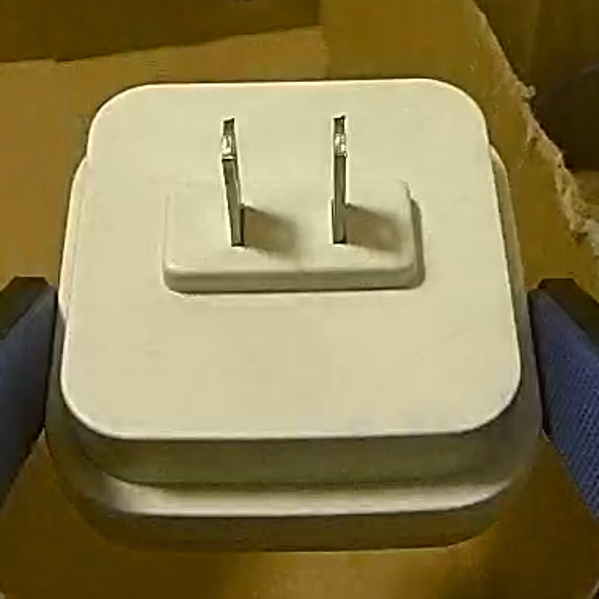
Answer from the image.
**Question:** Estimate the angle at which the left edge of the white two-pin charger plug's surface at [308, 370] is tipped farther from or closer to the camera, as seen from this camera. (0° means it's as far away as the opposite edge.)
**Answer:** 4 degrees farther.

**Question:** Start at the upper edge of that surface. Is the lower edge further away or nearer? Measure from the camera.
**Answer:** Nearer.

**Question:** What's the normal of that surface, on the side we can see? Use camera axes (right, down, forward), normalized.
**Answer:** x=-0.06, y=-0.62, z=-0.78

